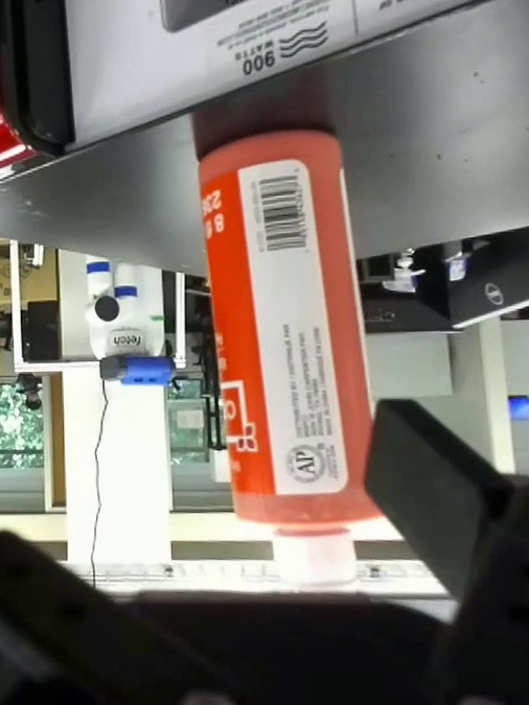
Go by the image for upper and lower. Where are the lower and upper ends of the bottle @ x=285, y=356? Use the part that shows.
x=307, y=585 and x=264, y=134
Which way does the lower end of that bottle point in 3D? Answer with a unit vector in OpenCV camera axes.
(0.08, 0.99, -0.11)
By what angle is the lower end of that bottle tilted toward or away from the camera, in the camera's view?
6° toward
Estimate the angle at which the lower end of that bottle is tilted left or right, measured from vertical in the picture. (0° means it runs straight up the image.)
6° right
